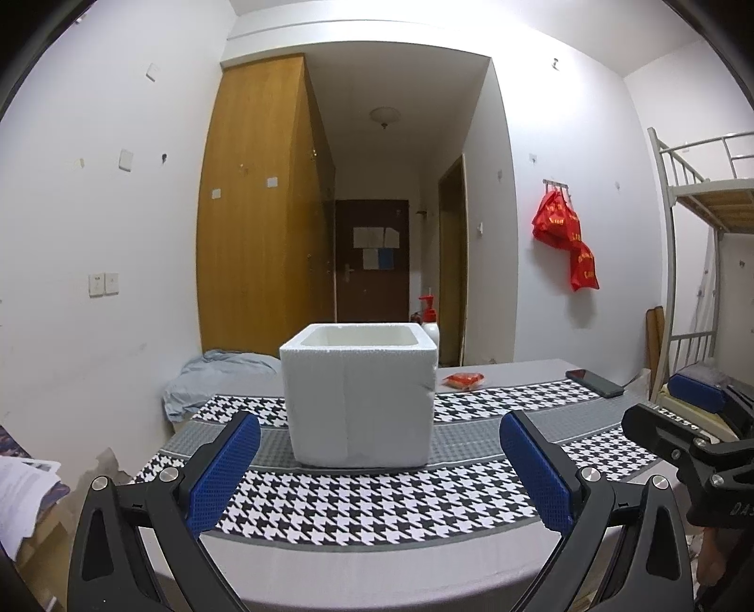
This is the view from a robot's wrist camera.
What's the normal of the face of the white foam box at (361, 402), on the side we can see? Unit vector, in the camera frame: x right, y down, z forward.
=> (0.01, 0.10, -0.99)
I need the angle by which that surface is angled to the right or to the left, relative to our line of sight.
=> 3° left
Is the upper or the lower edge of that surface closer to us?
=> upper
